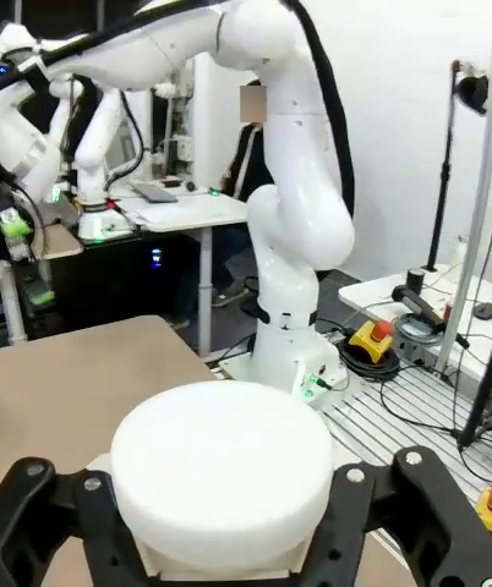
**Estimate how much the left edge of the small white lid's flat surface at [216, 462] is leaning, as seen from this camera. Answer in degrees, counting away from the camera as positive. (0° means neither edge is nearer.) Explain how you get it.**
Normal (right, down, forward): x=-0.03, y=-0.92, z=-0.38
Result: 5

